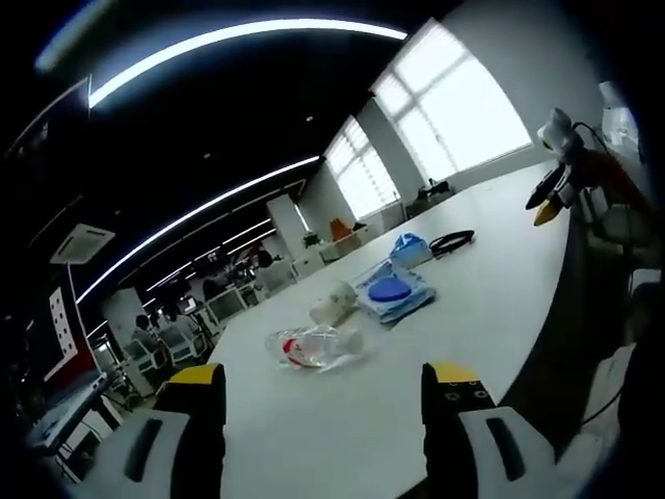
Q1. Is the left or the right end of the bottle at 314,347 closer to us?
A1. right

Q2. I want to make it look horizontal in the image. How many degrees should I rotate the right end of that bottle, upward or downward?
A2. turn it down by 4 degrees

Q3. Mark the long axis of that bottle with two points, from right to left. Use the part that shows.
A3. 362,342 and 266,349

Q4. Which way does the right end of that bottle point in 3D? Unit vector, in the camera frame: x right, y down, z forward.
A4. x=0.86, y=-0.29, z=-0.42

